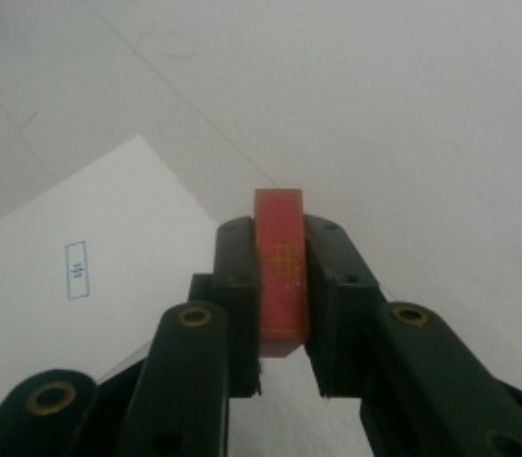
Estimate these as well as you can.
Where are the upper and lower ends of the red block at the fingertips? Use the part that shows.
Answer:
(278, 188) and (286, 356)
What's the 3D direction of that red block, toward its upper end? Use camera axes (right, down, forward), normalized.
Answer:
[-0.02, -0.87, 0.49]
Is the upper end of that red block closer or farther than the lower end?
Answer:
farther
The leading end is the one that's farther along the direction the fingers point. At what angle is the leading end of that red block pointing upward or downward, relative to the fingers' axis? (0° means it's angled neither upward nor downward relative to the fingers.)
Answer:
upward by 42°
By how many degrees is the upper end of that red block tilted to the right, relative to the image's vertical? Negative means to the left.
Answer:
-3
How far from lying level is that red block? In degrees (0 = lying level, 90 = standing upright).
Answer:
0°
